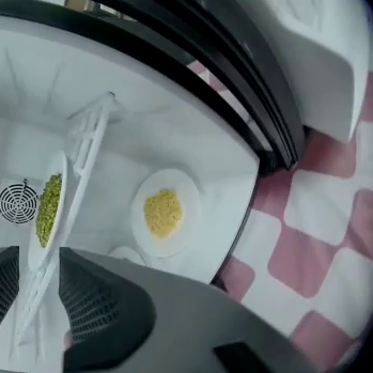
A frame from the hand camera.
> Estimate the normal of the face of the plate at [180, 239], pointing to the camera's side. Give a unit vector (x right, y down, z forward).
(-0.52, -0.21, -0.83)
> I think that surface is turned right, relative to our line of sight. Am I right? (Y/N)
N
